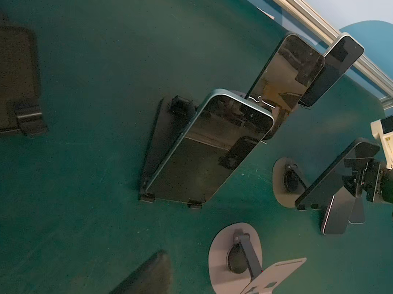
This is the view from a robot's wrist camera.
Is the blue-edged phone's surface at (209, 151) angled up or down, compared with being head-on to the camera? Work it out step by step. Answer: Normal (right, down, forward): x=0.01, y=0.73, z=-0.69
Result: down
